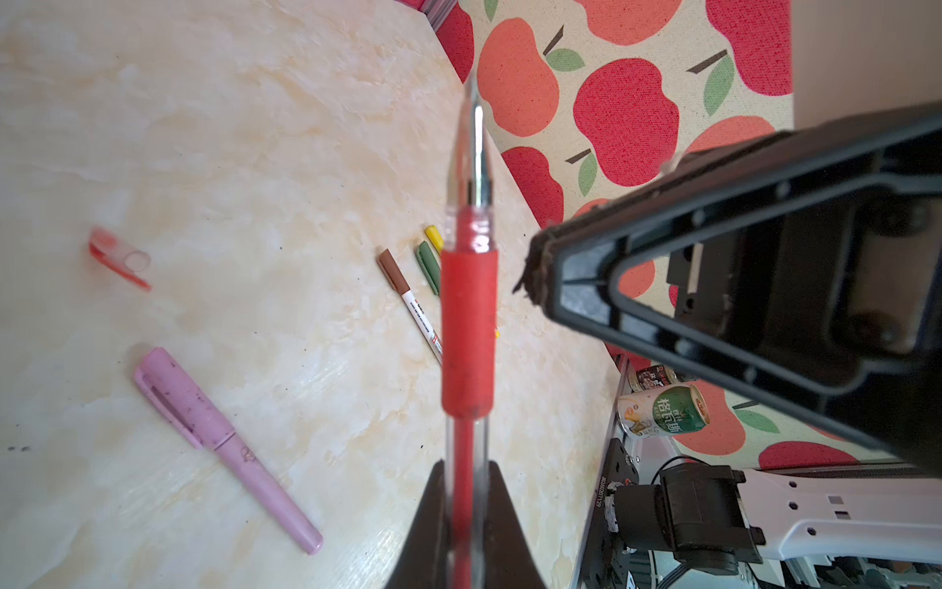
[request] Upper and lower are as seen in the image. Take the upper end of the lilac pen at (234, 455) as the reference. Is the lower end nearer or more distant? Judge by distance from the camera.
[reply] More distant.
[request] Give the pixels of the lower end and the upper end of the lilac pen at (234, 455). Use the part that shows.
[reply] (321, 547) and (140, 357)
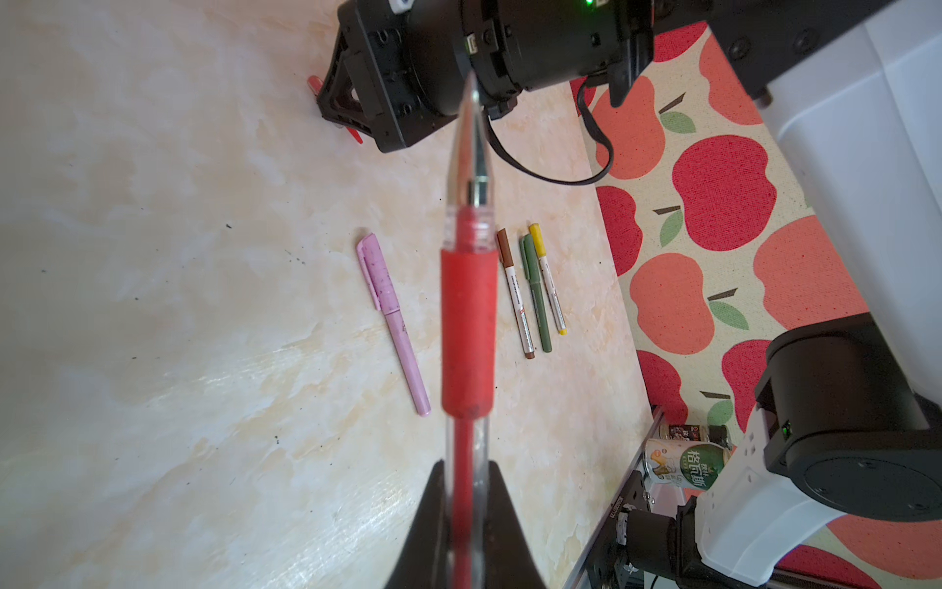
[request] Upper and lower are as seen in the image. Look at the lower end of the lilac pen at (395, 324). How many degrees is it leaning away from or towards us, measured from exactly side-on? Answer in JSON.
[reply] {"direction": "away", "degrees": 7}
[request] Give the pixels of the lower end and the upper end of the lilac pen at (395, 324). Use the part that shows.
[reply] (427, 414) and (364, 236)
